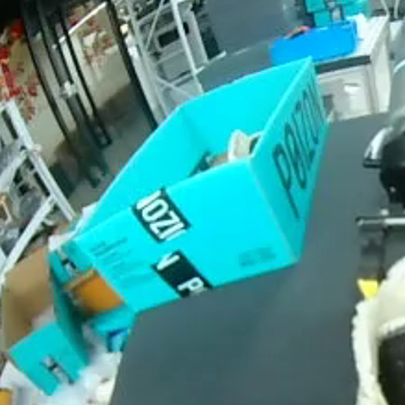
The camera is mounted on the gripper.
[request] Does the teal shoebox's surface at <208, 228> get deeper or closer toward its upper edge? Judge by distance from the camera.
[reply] closer
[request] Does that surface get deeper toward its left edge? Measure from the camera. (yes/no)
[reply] yes
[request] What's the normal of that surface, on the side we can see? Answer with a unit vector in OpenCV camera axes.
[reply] [-0.27, 0.58, -0.77]
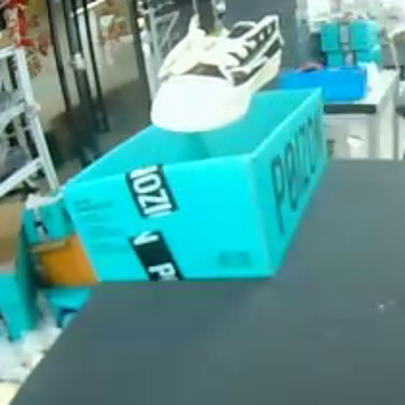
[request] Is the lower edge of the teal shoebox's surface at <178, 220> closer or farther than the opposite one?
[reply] farther
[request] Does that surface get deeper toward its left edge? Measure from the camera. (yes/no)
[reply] yes
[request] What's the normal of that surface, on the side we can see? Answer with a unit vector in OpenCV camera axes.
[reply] [-0.38, 0.45, -0.81]
